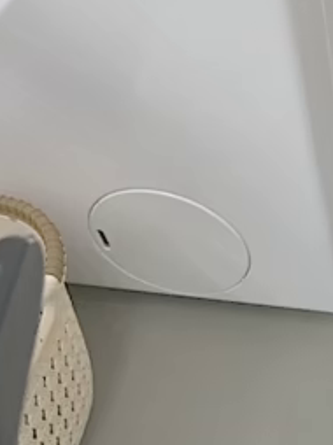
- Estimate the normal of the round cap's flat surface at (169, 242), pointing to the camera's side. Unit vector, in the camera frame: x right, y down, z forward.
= x=-0.31, y=0.75, z=-0.58
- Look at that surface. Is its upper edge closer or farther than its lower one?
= Closer.
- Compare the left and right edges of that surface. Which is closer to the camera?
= Right.
